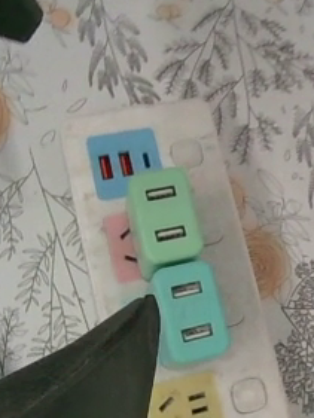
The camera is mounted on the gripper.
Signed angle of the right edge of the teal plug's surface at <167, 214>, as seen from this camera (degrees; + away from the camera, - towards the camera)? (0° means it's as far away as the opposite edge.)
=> 3
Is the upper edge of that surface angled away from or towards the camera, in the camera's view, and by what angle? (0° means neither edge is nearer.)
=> 17° away from the camera
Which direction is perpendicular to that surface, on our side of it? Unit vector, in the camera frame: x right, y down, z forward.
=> [0.04, -0.30, -0.95]
